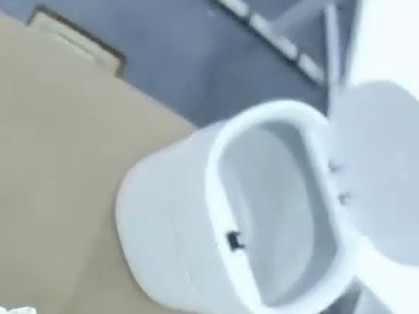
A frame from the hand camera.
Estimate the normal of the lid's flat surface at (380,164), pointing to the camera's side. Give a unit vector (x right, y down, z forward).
(-0.85, 0.36, -0.37)

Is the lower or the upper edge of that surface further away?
lower

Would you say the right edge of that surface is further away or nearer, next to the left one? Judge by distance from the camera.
nearer

